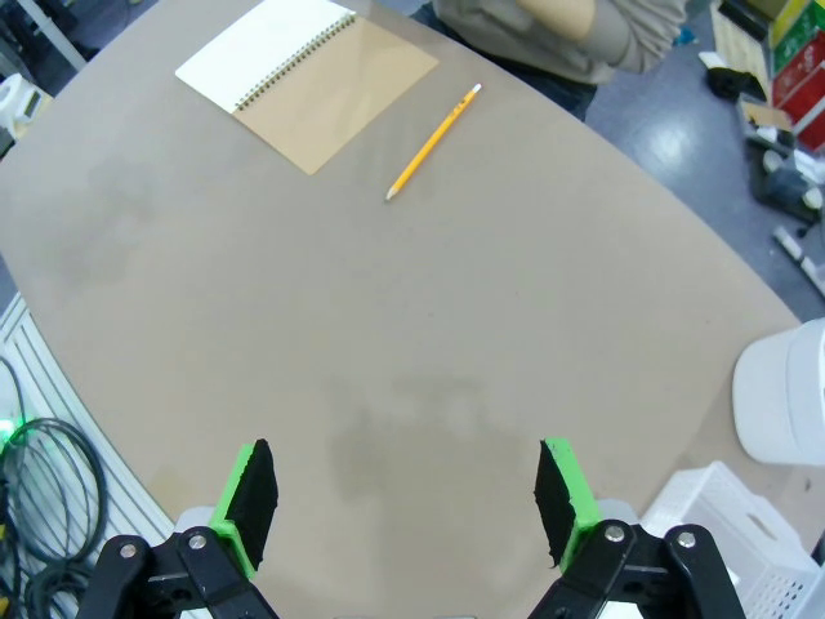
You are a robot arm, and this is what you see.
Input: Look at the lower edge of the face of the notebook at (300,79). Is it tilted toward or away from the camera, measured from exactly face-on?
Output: toward
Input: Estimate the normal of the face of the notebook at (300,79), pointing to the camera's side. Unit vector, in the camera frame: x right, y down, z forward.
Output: [-0.03, -0.22, -0.97]
